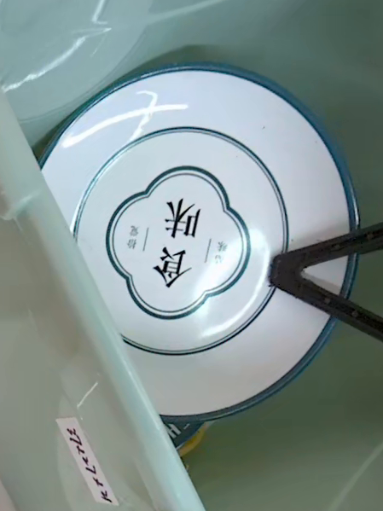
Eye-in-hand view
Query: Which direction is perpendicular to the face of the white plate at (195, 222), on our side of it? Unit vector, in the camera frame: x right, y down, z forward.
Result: [0.32, -0.01, -0.95]
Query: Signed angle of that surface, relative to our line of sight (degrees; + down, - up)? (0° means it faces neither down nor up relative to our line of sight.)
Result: -4
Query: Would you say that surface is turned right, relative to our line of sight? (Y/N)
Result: Y
